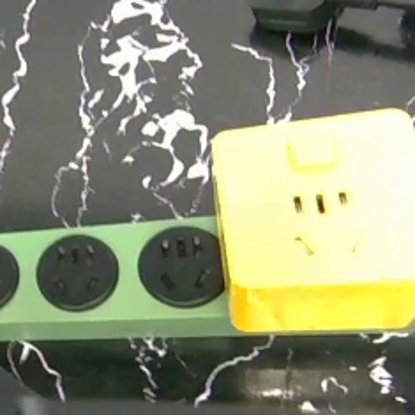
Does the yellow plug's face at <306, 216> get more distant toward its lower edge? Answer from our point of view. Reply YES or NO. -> NO
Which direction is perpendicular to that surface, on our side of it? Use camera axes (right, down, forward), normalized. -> x=-0.02, y=-0.38, z=-0.92
